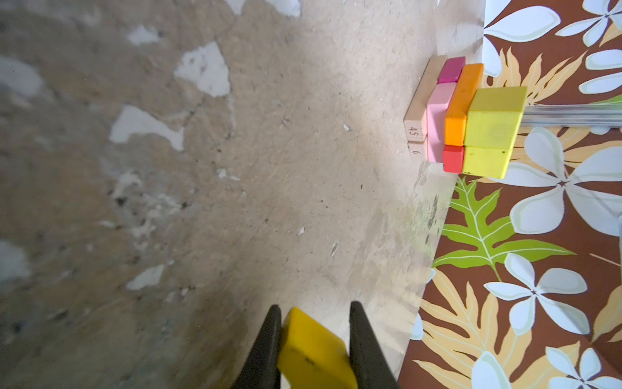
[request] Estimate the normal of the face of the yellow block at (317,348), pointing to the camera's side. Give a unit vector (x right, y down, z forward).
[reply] [0.53, -0.85, -0.07]
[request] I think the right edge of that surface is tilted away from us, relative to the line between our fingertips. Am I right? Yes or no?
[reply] Yes
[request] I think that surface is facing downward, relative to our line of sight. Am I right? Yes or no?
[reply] No
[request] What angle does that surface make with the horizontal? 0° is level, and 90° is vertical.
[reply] 75 degrees
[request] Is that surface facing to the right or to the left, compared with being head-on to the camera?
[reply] Right
